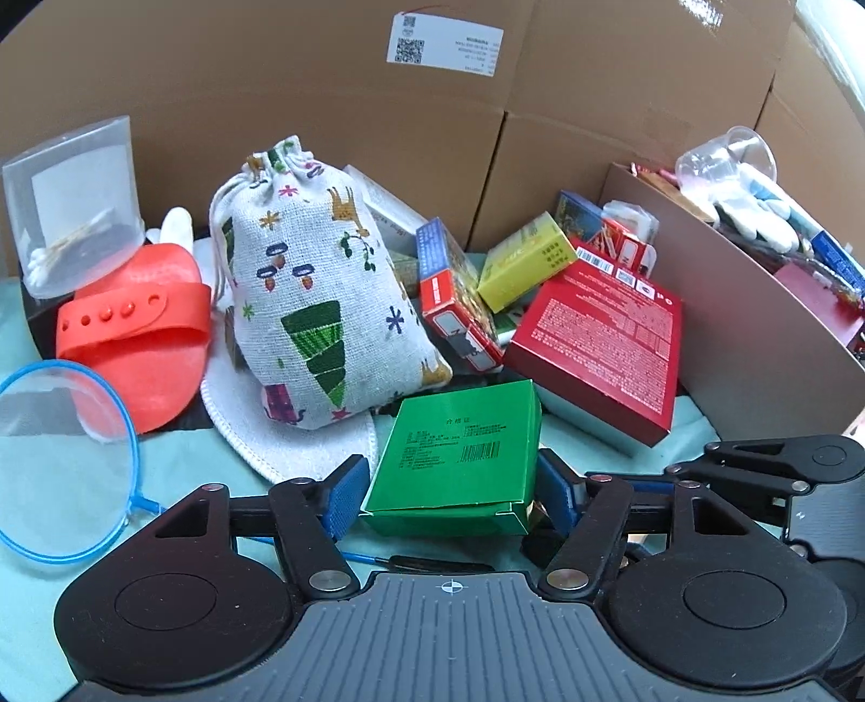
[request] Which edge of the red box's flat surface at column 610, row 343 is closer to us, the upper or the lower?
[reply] The lower edge.
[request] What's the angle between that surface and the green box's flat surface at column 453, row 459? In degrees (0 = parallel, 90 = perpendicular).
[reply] 37 degrees.
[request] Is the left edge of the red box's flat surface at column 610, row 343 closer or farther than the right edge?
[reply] Closer.
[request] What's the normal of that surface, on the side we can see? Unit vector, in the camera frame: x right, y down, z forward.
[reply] (0.17, -0.63, -0.76)
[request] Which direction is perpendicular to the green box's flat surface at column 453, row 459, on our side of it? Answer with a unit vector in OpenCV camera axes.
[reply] (-0.37, -0.80, -0.47)
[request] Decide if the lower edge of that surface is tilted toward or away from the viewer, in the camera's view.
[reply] Toward the viewer.
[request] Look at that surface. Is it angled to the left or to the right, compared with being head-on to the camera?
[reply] To the left.
